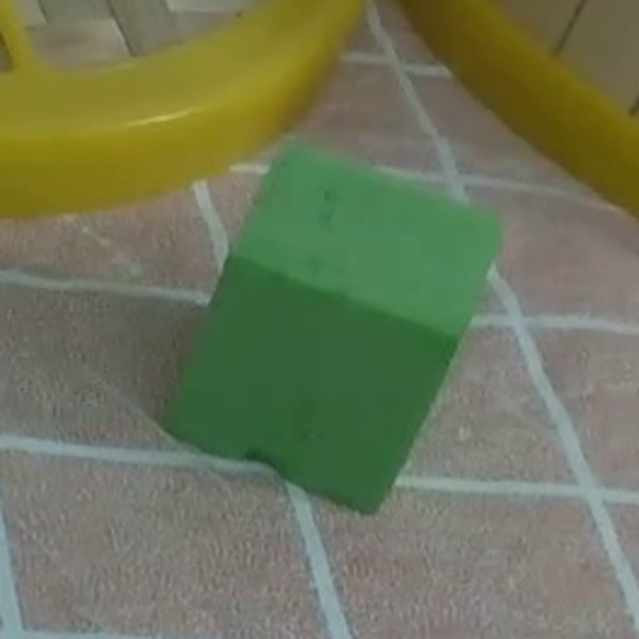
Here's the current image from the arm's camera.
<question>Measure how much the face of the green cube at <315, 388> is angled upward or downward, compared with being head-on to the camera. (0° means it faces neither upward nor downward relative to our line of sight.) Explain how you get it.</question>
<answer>Normal (right, down, forward): x=-0.18, y=0.50, z=-0.85
Result: 32 degrees down.</answer>
